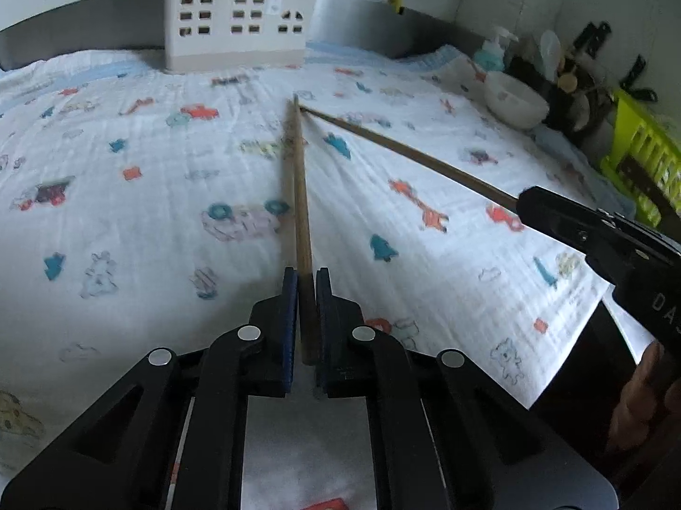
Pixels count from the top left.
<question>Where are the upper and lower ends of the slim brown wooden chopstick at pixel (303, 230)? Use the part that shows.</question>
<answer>(295, 95) and (311, 364)</answer>
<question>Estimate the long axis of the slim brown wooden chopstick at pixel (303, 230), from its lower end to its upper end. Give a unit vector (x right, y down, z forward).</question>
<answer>[-0.13, -0.82, 0.56]</answer>
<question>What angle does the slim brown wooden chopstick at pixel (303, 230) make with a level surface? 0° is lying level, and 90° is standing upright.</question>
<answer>0 degrees</answer>
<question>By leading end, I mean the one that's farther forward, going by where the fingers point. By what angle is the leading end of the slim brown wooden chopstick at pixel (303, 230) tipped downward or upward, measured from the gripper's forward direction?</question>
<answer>up by 30 degrees</answer>
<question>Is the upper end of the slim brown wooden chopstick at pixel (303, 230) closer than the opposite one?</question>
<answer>no</answer>
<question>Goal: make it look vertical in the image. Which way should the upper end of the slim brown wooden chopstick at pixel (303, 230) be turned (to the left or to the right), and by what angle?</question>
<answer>turn it right by 4 degrees</answer>
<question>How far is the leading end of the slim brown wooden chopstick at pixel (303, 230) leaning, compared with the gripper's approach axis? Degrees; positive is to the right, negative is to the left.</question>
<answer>-4</answer>
